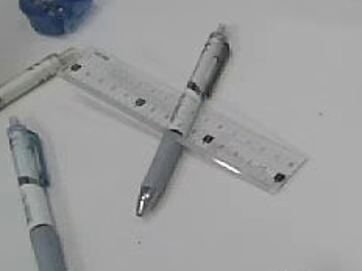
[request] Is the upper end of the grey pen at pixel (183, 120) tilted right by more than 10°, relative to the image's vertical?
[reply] Yep
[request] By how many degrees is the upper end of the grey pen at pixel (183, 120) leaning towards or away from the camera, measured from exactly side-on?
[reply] Away by 35°
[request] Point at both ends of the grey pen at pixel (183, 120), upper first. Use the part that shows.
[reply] (226, 27) and (138, 215)
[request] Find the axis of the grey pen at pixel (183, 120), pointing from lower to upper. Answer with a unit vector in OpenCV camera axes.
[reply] (0.33, -0.77, 0.55)
